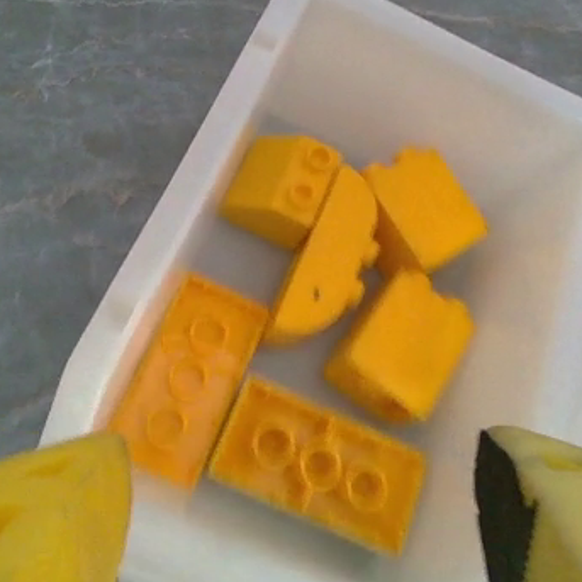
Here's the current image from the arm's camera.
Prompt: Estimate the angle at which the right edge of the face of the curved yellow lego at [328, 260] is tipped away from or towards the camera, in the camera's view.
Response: 14° away

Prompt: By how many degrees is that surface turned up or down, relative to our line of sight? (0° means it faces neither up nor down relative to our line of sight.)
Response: 16° up

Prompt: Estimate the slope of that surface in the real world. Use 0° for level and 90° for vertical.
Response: 4°

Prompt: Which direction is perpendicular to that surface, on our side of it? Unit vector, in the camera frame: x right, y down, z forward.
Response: x=0.18, y=-0.23, z=-0.96

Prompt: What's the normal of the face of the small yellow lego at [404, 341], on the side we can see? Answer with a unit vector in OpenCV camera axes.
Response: x=0.20, y=-0.23, z=-0.95

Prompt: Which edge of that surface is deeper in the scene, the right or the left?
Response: right

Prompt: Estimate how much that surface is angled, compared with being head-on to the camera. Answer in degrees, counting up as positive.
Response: 10

